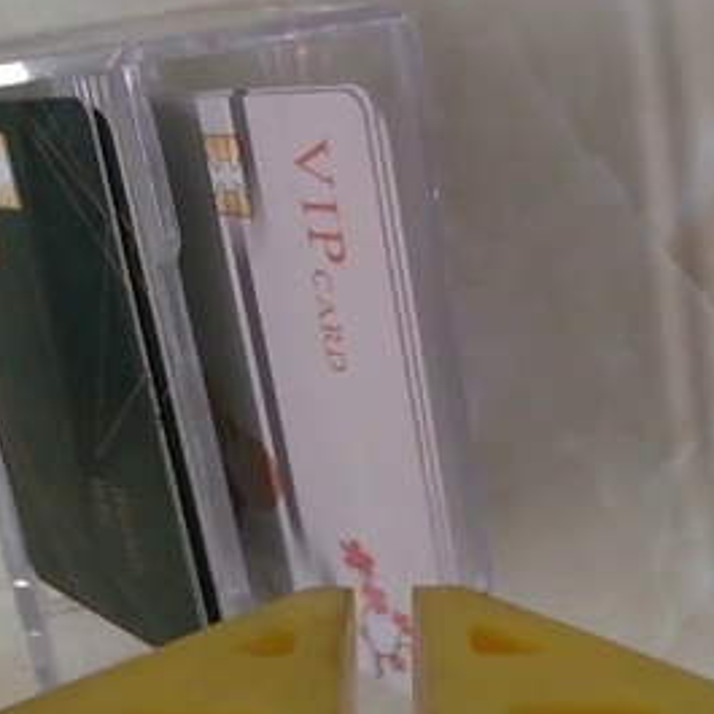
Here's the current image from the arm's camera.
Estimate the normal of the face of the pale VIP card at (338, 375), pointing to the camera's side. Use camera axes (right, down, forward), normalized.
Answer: (-0.60, 0.37, -0.71)
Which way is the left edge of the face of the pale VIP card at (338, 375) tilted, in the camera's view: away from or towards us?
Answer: away
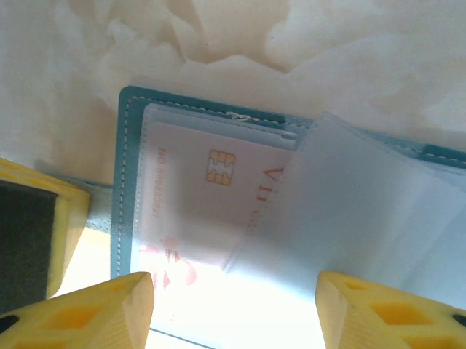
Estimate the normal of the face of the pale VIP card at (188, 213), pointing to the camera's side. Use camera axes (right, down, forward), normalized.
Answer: (-0.23, 0.22, -0.95)
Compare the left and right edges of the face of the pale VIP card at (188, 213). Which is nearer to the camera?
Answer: right
